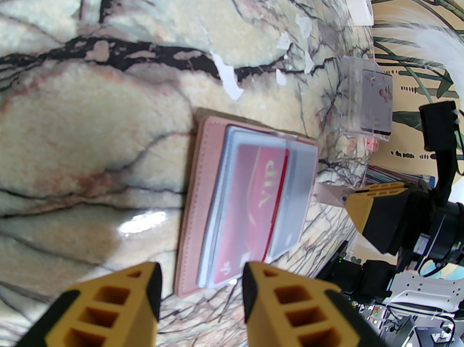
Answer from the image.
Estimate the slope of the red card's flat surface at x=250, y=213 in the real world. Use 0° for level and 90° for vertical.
2 degrees

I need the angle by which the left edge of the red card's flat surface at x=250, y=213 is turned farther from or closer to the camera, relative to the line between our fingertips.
37 degrees closer to the camera

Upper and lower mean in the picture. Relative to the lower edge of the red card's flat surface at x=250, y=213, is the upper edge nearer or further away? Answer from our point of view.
nearer

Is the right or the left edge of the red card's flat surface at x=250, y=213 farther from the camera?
the right edge

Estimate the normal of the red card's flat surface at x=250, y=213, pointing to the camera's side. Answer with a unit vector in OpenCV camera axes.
x=0.73, y=0.22, z=-0.65

